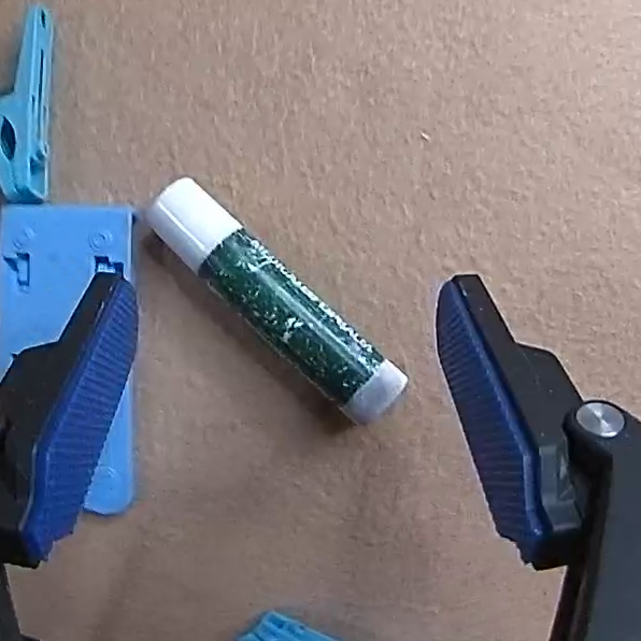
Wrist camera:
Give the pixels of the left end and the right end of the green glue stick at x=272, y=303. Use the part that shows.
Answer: x=158, y=193 and x=389, y=408
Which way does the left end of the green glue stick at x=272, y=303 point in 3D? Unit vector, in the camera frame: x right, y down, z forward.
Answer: x=-0.73, y=-0.68, z=0.04
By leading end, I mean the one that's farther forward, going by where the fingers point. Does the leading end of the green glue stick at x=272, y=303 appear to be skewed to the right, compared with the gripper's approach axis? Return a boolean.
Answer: false
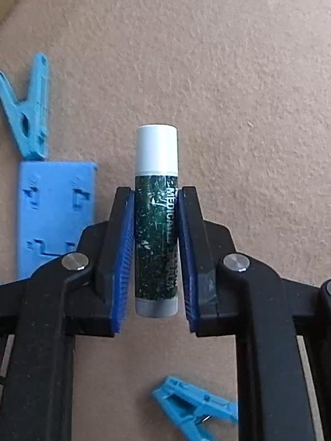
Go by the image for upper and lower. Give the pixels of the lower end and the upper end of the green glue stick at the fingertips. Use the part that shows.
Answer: x=156, y=317 and x=156, y=124
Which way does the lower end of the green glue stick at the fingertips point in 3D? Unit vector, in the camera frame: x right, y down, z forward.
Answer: x=0.00, y=1.00, z=0.07
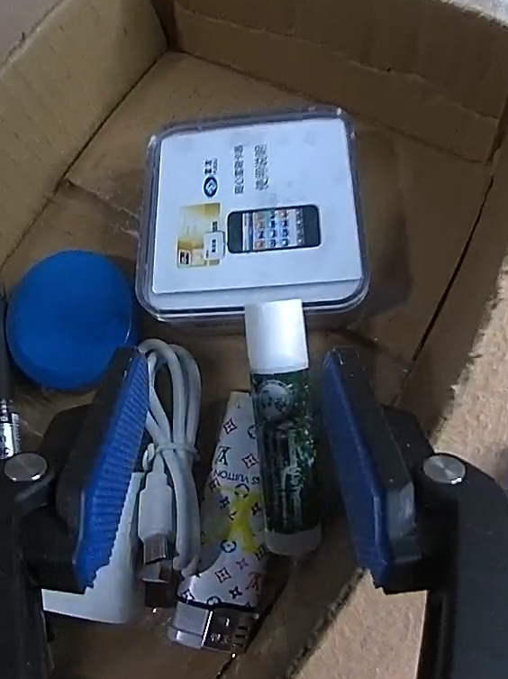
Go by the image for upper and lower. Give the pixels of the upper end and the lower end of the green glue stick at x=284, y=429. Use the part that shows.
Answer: x=270, y=301 and x=296, y=555
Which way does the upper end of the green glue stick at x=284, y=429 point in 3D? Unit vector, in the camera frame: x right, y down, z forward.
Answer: x=-0.11, y=-0.99, z=-0.05
